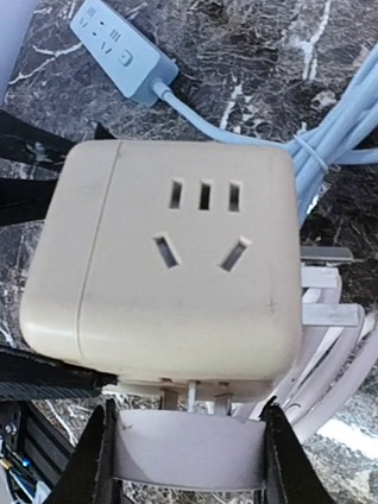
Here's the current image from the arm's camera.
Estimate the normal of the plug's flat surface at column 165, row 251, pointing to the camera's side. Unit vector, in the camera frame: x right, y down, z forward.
x=-0.05, y=-0.48, z=-0.88
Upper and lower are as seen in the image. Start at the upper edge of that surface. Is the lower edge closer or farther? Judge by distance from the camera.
closer
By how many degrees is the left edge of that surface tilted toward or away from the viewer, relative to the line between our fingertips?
1 deg away from the viewer
